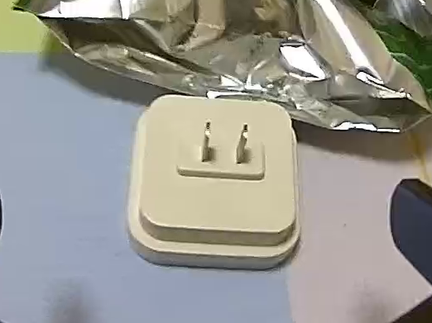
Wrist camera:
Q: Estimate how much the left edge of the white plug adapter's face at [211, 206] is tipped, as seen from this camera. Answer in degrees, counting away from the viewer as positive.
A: -6
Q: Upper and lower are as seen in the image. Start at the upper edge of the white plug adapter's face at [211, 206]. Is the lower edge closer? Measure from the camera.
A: yes
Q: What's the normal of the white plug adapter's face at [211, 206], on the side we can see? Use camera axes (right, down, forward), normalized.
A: (0.10, -0.42, -0.90)
